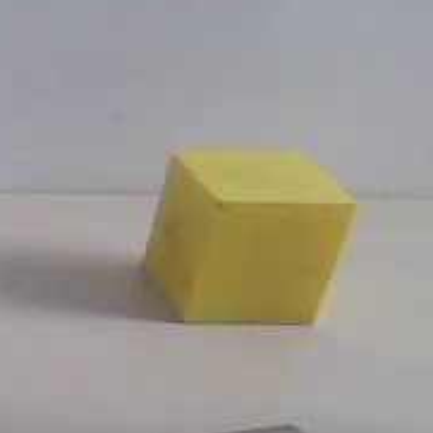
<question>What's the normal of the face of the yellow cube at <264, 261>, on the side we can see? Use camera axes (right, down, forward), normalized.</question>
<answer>[0.31, 0.49, -0.81]</answer>
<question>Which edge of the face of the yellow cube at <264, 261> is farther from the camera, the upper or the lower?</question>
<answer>lower</answer>
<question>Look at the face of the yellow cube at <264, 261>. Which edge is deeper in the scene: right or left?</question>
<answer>right</answer>
